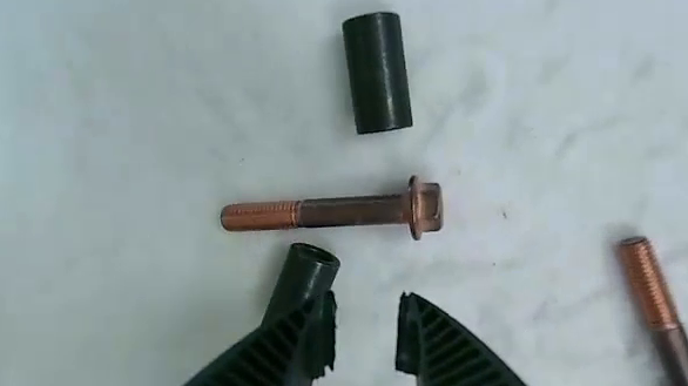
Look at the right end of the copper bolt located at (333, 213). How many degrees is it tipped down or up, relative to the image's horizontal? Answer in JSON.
{"direction": "up", "degrees": 3}
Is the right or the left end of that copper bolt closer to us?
Right.
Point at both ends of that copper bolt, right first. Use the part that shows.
(443, 208) and (220, 218)
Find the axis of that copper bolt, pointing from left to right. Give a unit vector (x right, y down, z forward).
x=0.95, y=-0.06, z=-0.30
